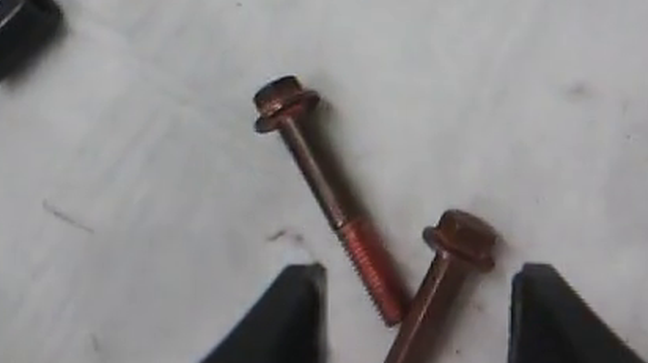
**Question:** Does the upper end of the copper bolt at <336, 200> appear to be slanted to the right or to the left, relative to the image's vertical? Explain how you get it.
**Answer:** Ends: upper <269, 84>; lower <404, 319>
Result: to the left

